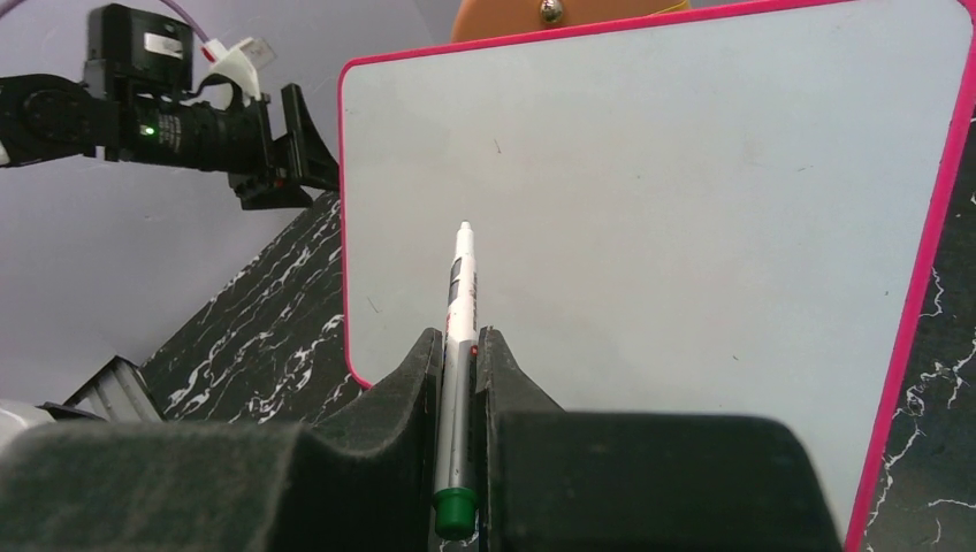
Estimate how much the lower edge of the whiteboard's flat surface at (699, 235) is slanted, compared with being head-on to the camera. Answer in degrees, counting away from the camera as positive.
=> 4
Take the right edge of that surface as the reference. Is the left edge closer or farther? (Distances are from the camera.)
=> farther
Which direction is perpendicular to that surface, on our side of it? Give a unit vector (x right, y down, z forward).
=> (-0.62, 0.14, -0.78)
